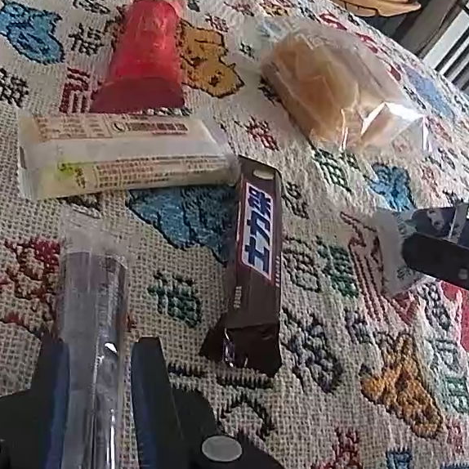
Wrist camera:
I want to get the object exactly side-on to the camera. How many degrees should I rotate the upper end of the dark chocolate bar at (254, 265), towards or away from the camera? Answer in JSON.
{"turn": "towards", "degrees": 41}

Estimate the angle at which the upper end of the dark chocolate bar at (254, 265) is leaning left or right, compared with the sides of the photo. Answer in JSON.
{"direction": "right", "degrees": 6}

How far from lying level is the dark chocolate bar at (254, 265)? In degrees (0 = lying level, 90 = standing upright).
3 degrees

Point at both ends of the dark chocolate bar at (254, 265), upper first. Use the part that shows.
(263, 158) and (240, 371)

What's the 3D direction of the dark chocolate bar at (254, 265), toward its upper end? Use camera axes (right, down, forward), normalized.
(0.10, -0.74, 0.67)

